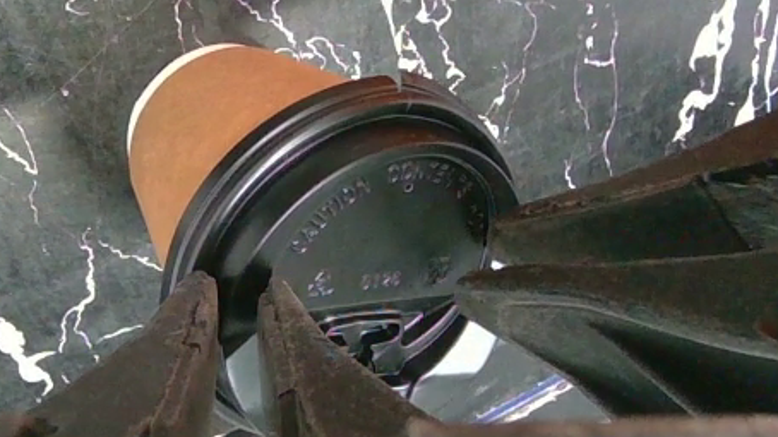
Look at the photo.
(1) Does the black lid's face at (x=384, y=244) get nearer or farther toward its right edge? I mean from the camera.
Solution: farther
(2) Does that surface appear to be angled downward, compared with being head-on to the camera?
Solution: yes
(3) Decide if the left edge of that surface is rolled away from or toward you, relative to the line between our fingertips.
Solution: toward
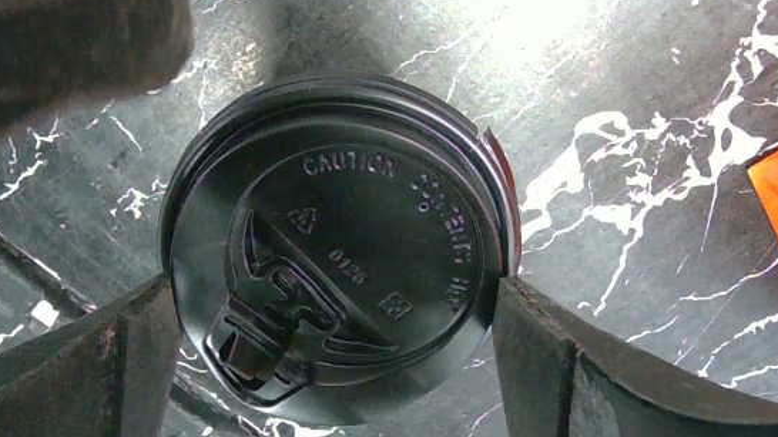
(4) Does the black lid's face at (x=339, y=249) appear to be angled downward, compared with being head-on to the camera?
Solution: yes
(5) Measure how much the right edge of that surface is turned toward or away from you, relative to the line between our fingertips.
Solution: toward by 3 deg
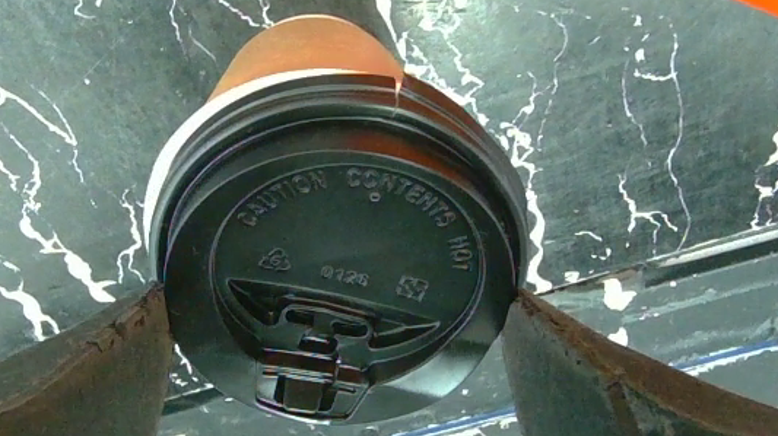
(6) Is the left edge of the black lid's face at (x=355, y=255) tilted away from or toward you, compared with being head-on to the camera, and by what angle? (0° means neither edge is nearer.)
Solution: 0 deg
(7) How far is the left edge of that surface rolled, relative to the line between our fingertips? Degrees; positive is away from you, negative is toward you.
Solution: 1
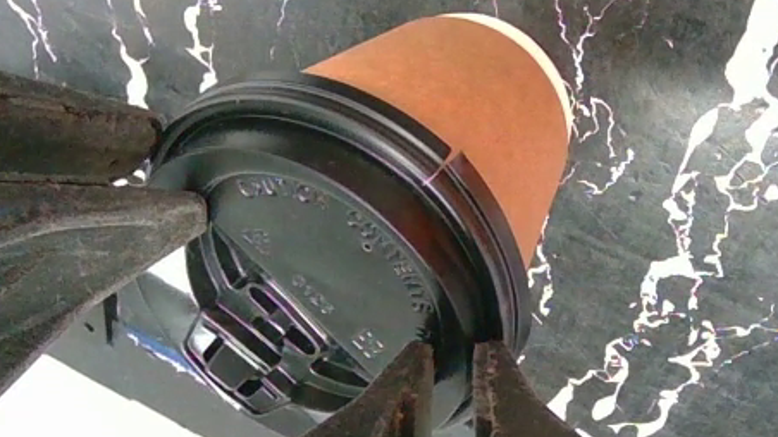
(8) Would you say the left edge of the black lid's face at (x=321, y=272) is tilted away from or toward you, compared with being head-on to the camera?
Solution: away
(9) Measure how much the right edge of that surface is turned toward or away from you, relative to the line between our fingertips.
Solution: toward by 22 deg
